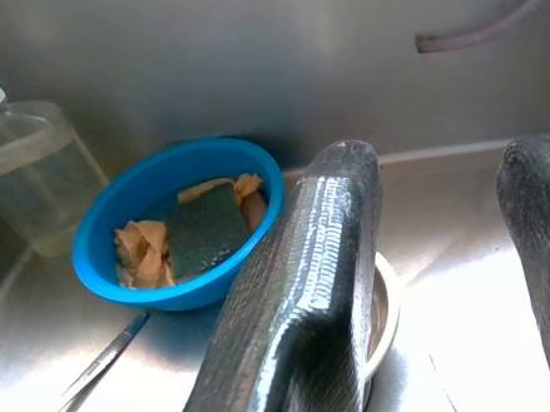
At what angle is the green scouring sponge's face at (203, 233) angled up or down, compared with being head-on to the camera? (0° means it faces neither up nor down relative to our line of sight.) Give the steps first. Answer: Normal (right, down, forward): (-0.30, -0.65, -0.70)
Result: Up by 42 degrees
